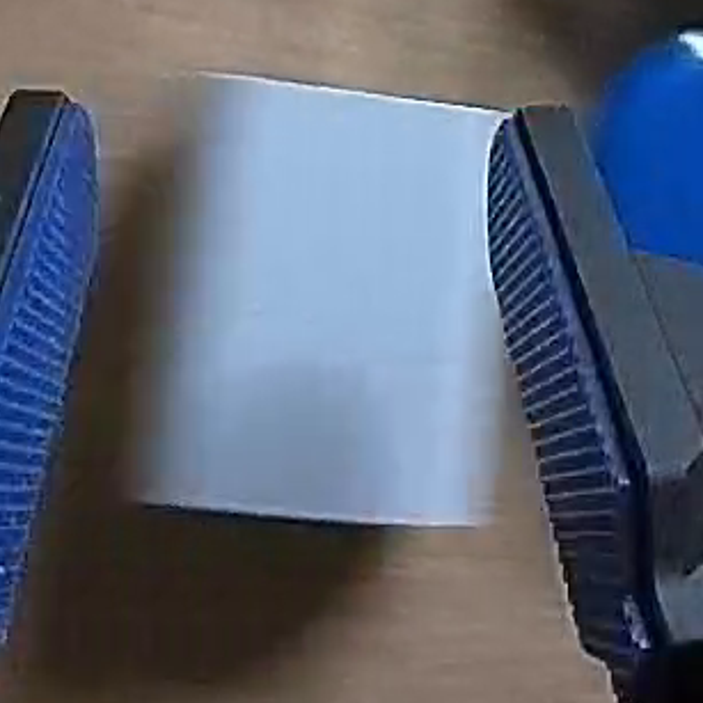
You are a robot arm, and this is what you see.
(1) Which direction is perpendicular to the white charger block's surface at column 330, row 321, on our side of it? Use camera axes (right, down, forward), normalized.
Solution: (0.27, -0.04, -0.96)
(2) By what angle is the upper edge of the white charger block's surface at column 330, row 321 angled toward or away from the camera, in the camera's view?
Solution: away by 3°
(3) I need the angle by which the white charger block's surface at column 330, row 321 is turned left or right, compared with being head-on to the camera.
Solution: right by 15°
